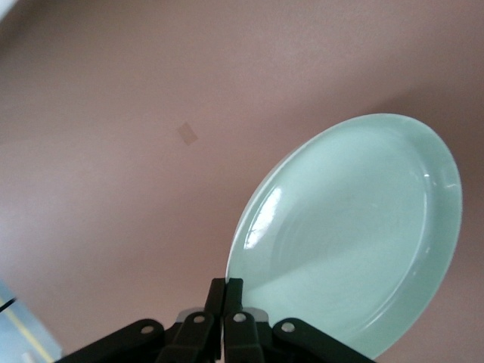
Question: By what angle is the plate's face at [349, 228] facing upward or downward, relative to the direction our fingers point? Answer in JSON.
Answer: {"direction": "down", "degrees": 14}

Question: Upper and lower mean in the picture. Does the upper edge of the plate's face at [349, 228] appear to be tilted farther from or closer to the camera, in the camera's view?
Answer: Closer

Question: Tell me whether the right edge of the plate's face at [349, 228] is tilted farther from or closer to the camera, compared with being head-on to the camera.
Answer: Farther

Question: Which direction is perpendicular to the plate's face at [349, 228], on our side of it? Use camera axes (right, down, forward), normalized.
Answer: (0.29, 0.30, -0.91)

